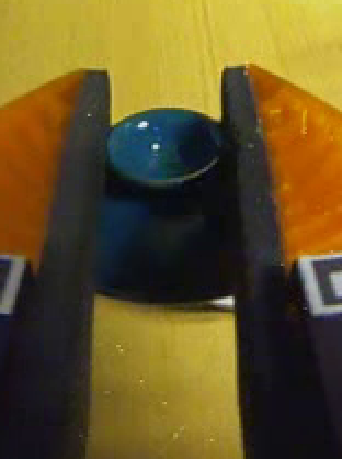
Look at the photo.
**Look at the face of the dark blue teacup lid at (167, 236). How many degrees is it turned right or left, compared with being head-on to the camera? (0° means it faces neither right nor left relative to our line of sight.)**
right by 1 degree

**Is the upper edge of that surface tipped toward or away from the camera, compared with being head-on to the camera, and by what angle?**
away from the camera by 23 degrees

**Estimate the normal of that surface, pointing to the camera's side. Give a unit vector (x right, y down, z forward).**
x=0.02, y=-0.40, z=-0.92

